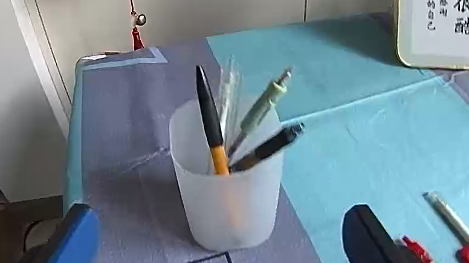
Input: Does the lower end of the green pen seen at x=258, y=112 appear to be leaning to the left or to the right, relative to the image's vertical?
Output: to the left
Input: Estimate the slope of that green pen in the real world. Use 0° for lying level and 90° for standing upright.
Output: 42 degrees
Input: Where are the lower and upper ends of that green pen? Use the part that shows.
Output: x=226, y=155 and x=290, y=68
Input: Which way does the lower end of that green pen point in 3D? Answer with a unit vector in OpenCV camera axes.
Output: [-0.59, 0.79, 0.18]
